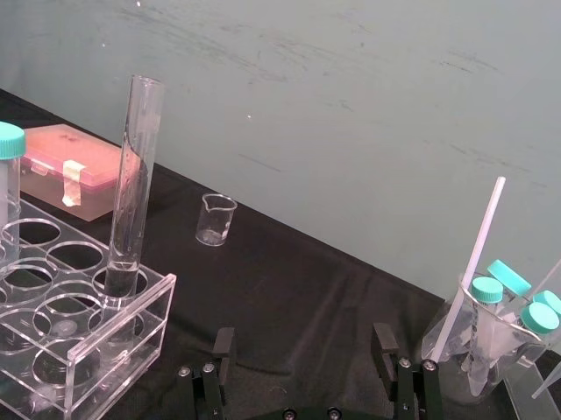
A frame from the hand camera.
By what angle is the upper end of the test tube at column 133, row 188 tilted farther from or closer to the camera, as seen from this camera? closer by 17 degrees
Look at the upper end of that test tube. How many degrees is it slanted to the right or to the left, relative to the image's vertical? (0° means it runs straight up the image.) right by 7 degrees
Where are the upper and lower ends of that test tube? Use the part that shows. column 148, row 77 and column 120, row 297
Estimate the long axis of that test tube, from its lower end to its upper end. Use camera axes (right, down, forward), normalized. [0.23, -0.94, -0.26]
